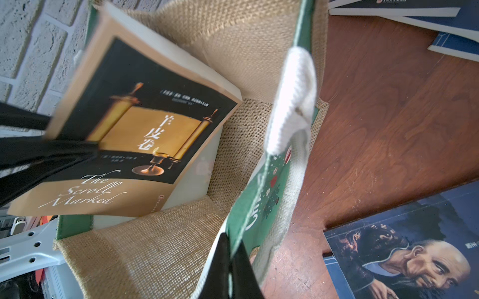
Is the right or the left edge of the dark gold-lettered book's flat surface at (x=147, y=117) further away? right
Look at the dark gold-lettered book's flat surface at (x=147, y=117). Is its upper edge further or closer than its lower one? closer
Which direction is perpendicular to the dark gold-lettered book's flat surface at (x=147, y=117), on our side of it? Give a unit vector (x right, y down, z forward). x=0.49, y=0.76, z=-0.42
